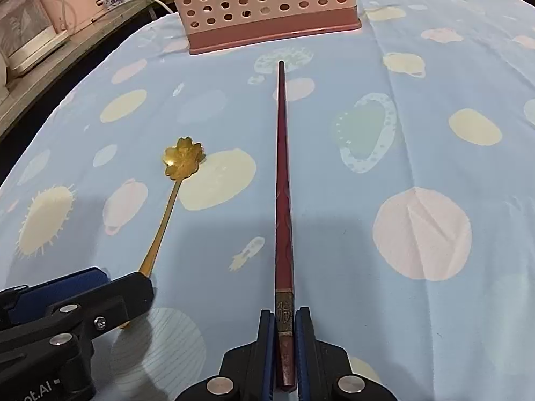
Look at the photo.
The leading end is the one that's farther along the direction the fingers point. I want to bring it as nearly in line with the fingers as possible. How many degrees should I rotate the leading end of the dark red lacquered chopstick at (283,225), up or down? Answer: turn it 40° down
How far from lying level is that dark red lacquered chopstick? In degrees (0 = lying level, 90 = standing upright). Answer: 1°
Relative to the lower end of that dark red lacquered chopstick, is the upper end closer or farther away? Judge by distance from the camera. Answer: farther away
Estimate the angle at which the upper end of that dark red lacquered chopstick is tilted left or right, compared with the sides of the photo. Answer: 1° left
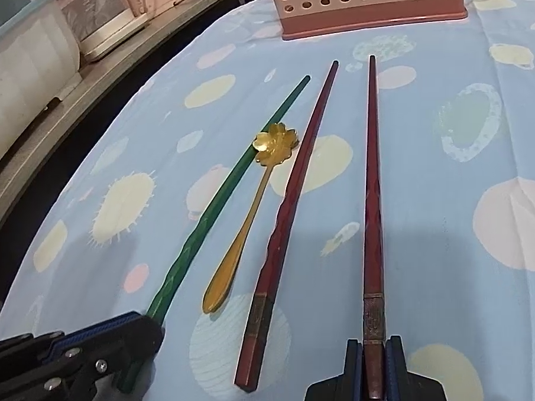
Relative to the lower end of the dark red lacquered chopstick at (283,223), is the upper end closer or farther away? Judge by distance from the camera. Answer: farther away
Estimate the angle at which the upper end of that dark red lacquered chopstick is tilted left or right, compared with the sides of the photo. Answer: 16° right
